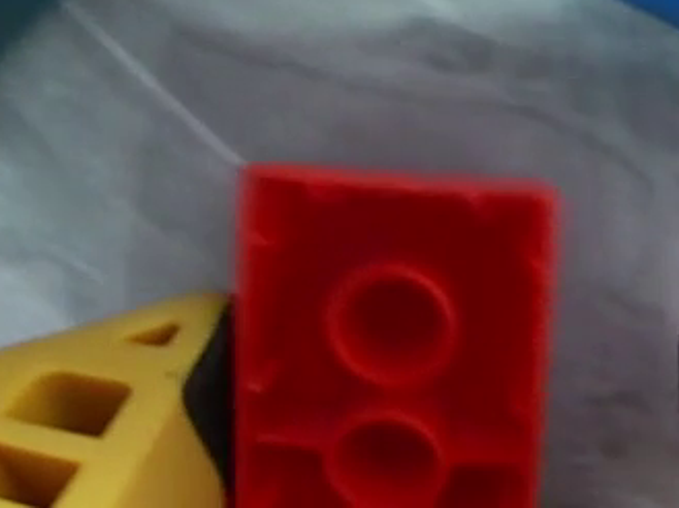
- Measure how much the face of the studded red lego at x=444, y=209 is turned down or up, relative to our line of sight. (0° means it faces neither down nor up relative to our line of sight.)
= 6° down.
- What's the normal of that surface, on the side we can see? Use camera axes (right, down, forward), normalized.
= (-0.15, 0.16, -0.98)
